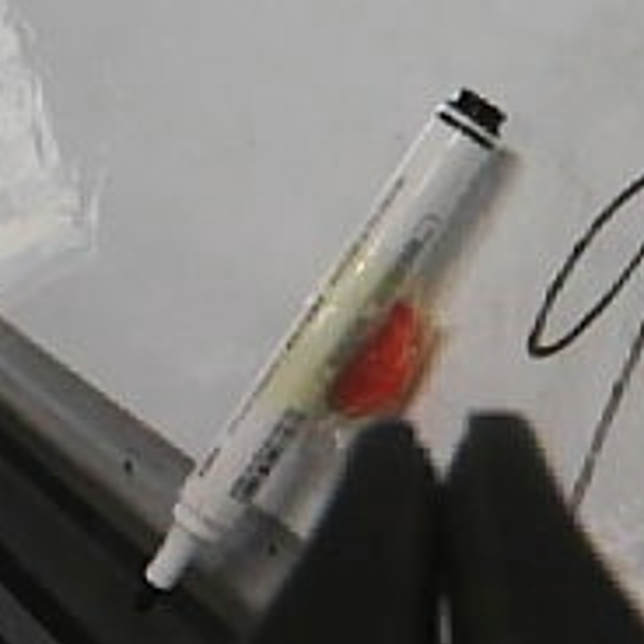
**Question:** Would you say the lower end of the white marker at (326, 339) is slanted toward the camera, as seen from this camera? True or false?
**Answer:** false

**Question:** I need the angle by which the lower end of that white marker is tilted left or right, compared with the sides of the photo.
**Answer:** left by 35°

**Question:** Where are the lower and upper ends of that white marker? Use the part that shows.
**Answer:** (150, 588) and (491, 104)

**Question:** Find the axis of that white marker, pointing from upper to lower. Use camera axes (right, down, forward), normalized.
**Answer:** [-0.57, 0.80, 0.17]

